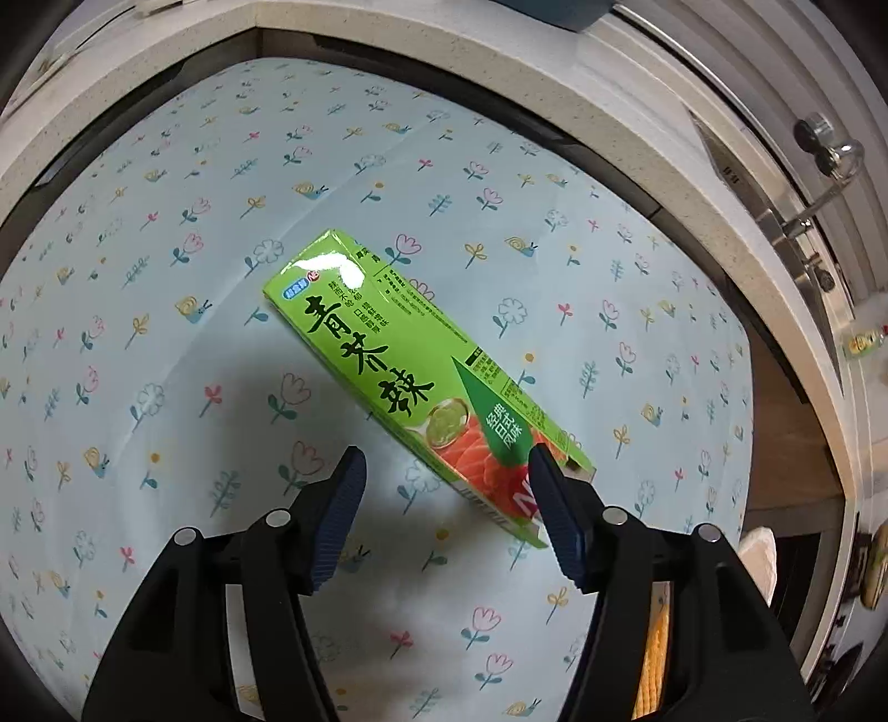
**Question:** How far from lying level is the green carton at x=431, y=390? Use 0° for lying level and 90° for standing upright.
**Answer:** 2 deg

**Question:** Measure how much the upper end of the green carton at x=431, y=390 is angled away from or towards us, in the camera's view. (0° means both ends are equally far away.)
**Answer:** 0 deg

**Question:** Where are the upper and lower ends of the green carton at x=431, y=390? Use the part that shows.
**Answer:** x=304, y=247 and x=563, y=527

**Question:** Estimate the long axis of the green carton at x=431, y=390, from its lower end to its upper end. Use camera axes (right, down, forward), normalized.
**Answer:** (-0.68, -0.73, 0.04)

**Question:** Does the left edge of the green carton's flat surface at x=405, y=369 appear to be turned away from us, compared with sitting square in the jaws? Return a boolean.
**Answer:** false

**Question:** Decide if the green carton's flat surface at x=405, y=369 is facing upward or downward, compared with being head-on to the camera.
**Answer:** up

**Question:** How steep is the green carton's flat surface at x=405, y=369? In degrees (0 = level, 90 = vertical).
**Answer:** 7 deg

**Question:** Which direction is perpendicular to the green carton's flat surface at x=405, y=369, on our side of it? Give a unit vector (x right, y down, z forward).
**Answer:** (0.19, -0.24, -0.95)

